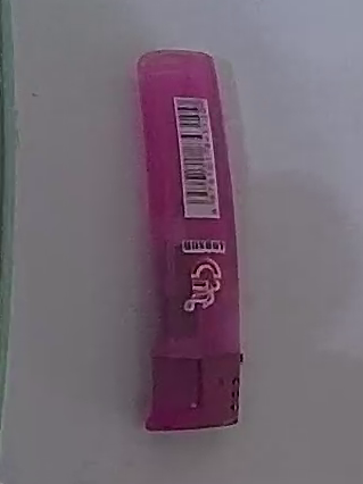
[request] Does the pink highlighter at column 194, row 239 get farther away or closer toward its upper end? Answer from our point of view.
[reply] Farther away
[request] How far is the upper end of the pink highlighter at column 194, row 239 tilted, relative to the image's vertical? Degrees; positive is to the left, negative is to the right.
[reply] 3
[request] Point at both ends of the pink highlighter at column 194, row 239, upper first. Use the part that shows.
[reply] column 173, row 48 and column 193, row 432
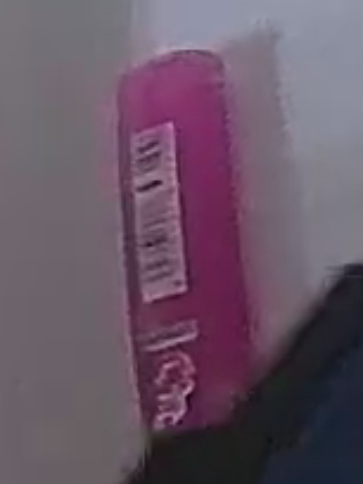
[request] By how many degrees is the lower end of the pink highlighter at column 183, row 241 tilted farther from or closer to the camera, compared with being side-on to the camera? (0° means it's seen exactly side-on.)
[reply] Closer by 22°
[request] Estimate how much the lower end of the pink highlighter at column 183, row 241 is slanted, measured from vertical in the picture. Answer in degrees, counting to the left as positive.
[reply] -5
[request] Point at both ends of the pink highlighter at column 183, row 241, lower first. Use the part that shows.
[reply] column 205, row 431 and column 170, row 50
